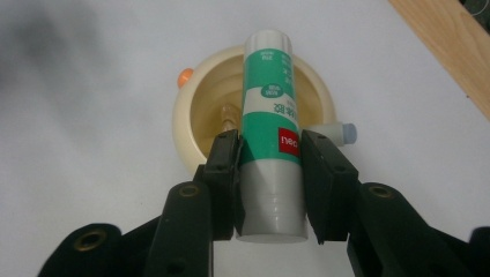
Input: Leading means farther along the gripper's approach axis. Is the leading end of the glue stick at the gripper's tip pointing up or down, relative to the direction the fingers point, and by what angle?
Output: 49° up
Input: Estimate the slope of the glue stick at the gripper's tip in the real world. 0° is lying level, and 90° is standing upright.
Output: 11°
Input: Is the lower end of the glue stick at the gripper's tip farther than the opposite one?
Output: nope
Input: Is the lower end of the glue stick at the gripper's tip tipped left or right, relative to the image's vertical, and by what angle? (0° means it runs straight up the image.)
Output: 2° right
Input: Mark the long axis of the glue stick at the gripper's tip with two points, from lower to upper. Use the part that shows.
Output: x=272, y=243 and x=266, y=30
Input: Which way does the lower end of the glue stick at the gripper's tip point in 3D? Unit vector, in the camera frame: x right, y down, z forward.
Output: (-0.01, 0.92, -0.39)
